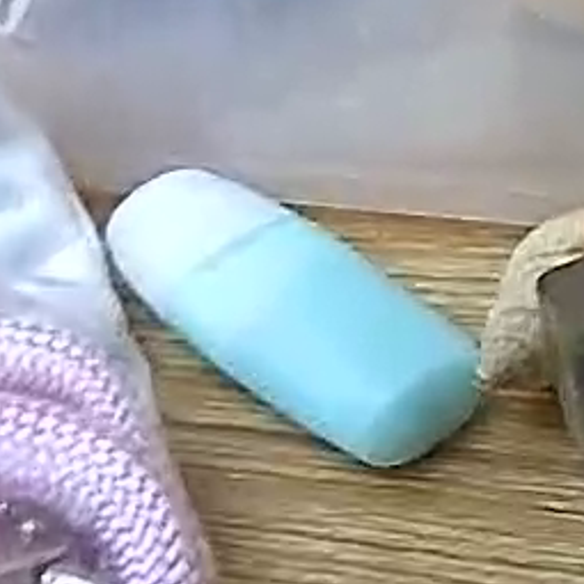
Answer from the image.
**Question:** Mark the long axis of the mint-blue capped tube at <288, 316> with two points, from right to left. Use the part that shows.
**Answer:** <461, 434> and <118, 196>

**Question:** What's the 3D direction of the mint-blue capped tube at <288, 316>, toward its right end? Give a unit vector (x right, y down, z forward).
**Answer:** [0.58, 0.39, -0.71]

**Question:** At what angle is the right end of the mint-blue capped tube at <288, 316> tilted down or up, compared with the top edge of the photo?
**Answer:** down by 35°

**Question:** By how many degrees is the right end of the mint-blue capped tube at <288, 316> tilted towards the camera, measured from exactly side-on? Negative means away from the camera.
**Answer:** 46

